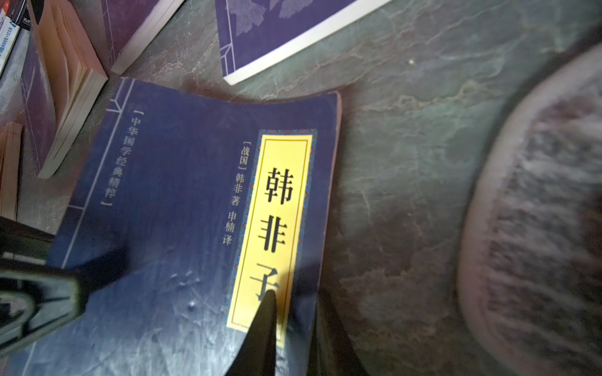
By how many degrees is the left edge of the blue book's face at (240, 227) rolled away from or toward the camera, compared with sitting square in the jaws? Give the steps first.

Normal (right, down, forward): [-0.29, -0.19, -0.94]
Line between the fingertips: [1.00, 0.01, 0.01]
Result: away from the camera by 17 deg

